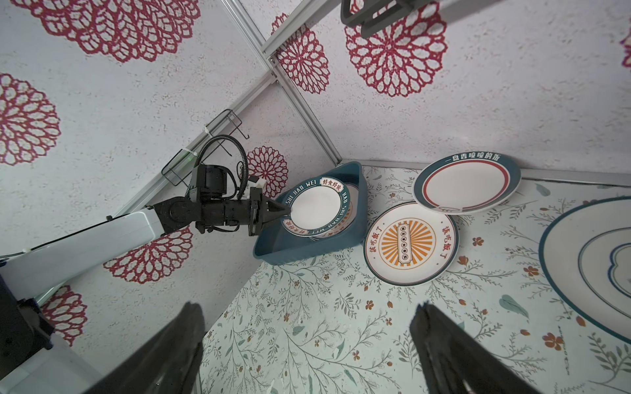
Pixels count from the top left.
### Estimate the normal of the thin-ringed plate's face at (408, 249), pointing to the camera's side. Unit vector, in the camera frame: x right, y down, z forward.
(-0.56, -0.65, -0.51)

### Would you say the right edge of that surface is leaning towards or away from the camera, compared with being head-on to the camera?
Towards the camera.

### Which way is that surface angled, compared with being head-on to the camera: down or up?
Up.

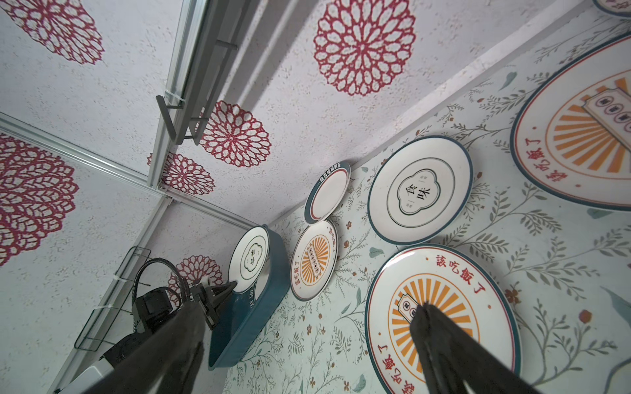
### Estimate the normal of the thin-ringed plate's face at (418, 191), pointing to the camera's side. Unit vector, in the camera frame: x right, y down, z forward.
(-0.79, -0.40, -0.46)

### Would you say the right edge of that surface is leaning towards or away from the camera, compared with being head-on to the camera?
Towards the camera.

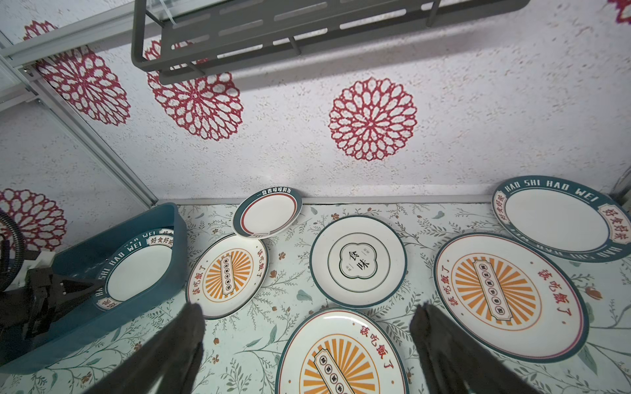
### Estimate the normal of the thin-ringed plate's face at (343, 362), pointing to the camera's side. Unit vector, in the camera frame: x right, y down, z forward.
(-0.21, -0.68, -0.71)

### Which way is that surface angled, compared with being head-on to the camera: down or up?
Up.

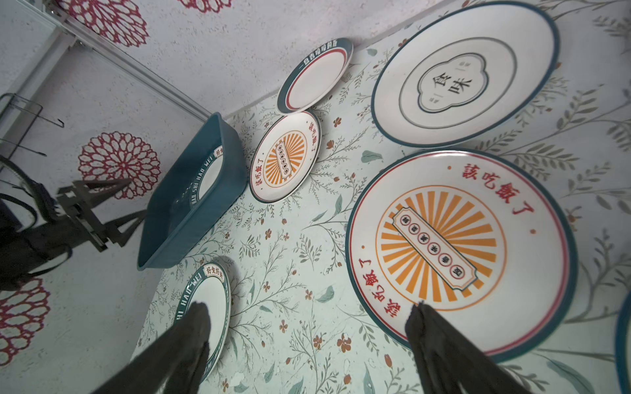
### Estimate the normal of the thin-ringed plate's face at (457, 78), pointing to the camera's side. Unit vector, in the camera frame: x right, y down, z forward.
(-0.60, -0.34, -0.72)

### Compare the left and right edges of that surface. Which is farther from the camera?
The left edge.

